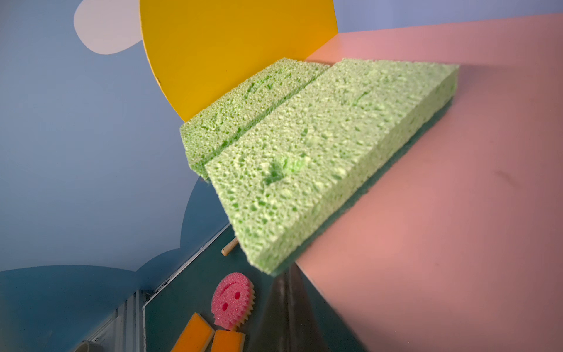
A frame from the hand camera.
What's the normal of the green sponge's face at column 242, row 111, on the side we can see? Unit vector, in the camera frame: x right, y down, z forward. [-0.36, -0.63, -0.69]
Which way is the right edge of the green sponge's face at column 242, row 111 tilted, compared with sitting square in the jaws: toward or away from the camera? toward
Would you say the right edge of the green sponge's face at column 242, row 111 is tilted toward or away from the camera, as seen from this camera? toward
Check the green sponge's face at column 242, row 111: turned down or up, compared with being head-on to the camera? up
